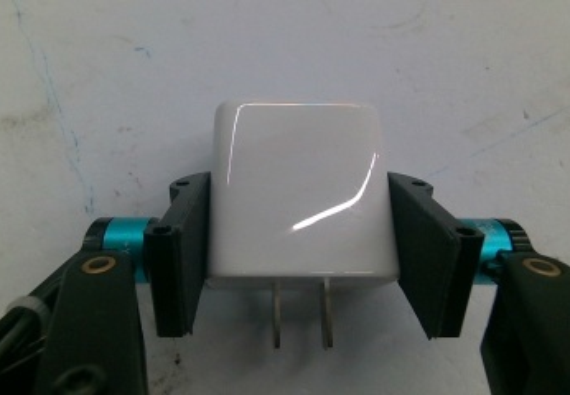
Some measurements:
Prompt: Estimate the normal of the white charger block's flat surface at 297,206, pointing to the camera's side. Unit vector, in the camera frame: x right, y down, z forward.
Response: (0.10, -0.37, -0.92)

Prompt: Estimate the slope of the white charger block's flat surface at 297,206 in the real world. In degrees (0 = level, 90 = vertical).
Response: 1°

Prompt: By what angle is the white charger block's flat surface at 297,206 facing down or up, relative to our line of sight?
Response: 21° up

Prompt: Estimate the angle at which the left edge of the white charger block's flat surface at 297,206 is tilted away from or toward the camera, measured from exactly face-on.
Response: 8° toward

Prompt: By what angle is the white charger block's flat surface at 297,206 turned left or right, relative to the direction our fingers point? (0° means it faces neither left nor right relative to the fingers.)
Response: 4° right

